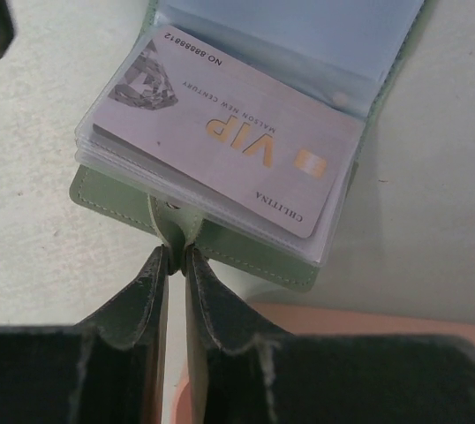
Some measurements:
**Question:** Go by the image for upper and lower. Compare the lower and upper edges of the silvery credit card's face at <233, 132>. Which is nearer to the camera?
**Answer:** lower

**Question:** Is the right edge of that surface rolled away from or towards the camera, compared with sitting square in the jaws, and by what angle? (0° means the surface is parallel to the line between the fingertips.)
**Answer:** 7 degrees away

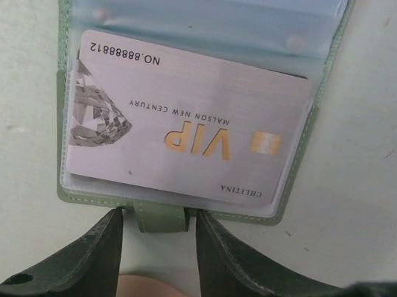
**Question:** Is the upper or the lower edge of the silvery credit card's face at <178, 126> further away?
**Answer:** lower

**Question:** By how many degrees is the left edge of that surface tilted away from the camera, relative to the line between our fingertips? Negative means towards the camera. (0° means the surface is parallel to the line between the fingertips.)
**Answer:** -2

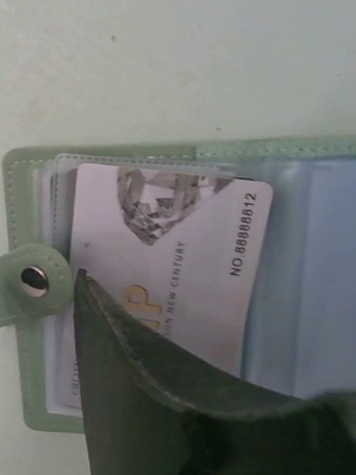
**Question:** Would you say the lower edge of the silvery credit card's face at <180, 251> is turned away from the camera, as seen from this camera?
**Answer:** yes

